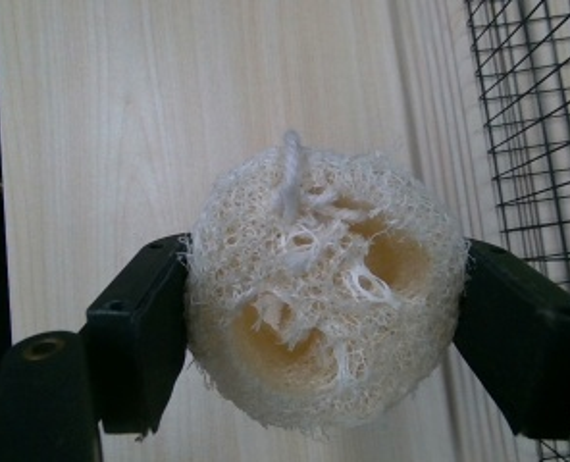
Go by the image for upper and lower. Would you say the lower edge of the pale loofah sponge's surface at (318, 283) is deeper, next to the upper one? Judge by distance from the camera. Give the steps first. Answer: Normal (right, down, forward): [0.04, 0.16, -0.99]
Result: yes
